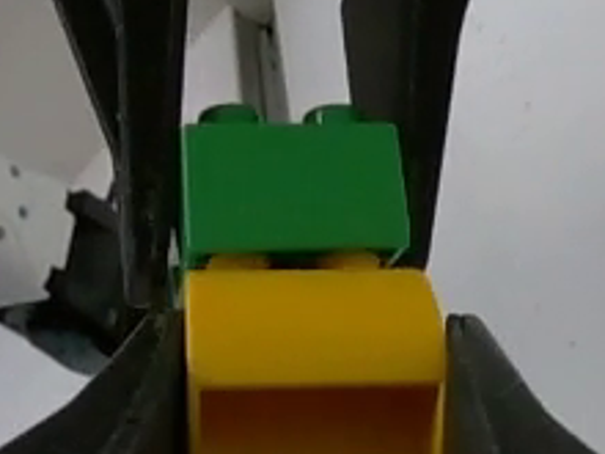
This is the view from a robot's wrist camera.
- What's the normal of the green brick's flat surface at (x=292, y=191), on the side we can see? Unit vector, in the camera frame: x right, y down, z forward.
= [0.20, -0.30, -0.93]
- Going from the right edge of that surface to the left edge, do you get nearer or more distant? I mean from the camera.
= nearer
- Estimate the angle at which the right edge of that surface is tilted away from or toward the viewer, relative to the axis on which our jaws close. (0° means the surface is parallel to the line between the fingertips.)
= 15° away
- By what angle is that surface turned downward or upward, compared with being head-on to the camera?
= 20° up
